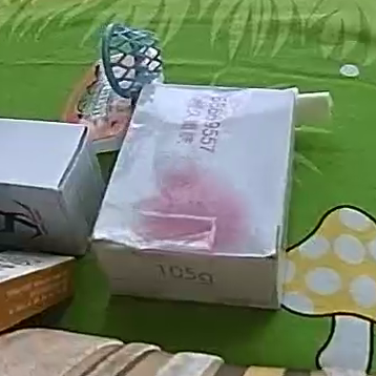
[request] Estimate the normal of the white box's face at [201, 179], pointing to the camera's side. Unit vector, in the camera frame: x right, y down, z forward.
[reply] (-0.09, -0.66, -0.75)
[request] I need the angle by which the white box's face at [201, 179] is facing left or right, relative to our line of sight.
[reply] 5° left
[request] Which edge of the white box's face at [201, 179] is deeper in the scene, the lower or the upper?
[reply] Upper
